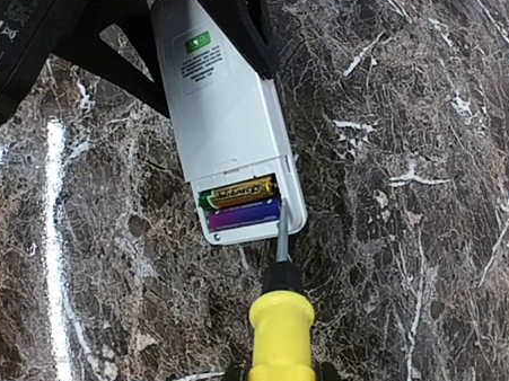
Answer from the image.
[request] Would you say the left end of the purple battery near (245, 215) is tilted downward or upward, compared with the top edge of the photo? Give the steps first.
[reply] Ends: left (208, 223); right (282, 207)
Result: Down
